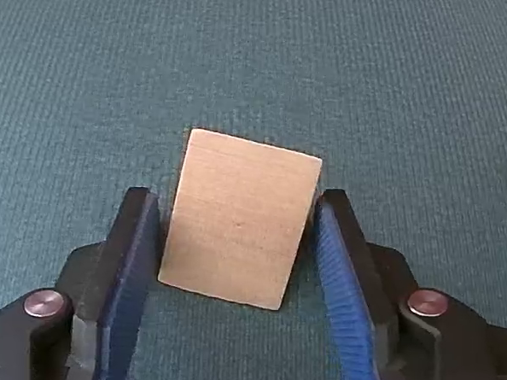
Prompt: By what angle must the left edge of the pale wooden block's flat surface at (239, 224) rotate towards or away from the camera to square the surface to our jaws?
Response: turn it 7 deg towards the camera

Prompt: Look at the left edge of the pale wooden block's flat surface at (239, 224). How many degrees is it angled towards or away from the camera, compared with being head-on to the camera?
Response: 7 deg away

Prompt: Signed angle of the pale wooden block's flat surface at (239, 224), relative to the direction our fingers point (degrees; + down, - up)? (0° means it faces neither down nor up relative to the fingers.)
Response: -16

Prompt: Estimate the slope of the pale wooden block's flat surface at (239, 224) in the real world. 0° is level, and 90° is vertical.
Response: 40 deg

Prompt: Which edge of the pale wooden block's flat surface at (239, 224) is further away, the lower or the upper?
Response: lower

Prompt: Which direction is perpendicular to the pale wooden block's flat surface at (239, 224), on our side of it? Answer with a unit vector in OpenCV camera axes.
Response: x=-0.08, y=0.21, z=-0.97

